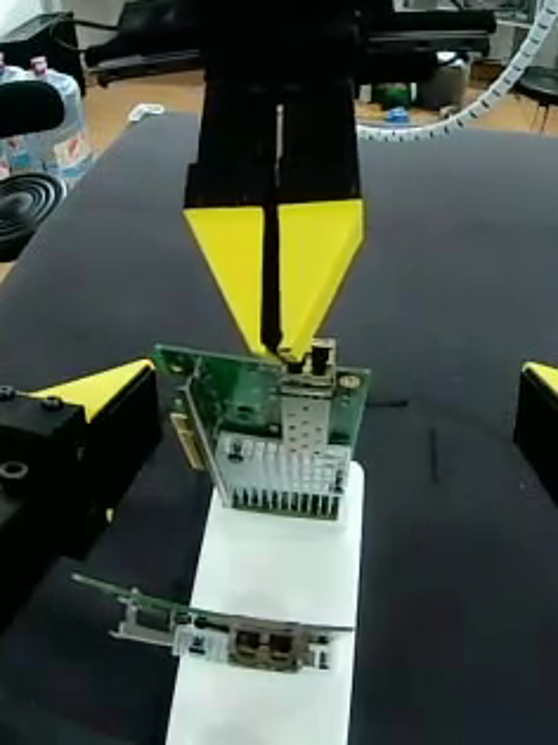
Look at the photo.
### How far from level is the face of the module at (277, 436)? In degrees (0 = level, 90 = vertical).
85 deg

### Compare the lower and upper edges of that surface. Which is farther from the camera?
the lower edge

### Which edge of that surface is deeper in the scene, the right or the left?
the left edge

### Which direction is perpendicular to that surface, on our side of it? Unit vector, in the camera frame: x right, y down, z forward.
x=-0.16, y=0.77, z=-0.61

